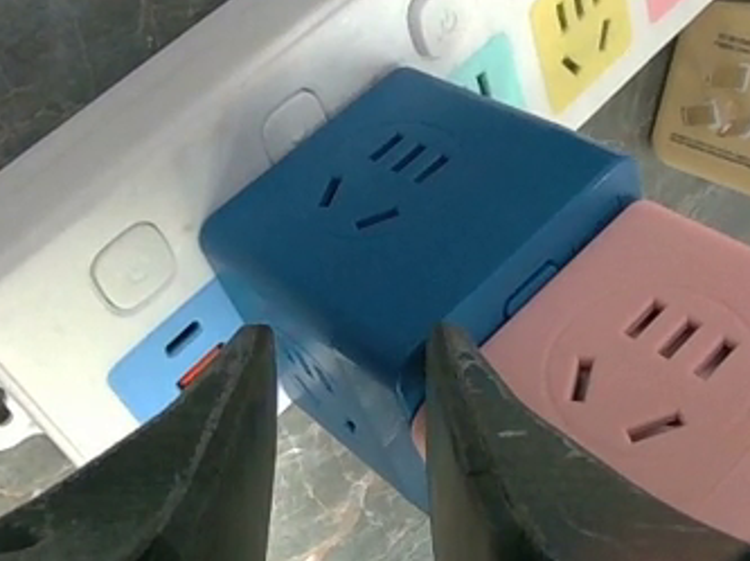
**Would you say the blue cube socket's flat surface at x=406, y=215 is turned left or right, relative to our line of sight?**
Left.

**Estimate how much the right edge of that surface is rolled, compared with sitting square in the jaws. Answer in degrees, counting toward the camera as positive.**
18

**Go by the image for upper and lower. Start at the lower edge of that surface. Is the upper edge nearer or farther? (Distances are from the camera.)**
Farther.

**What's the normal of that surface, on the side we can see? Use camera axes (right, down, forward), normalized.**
x=-0.30, y=-0.60, z=-0.74

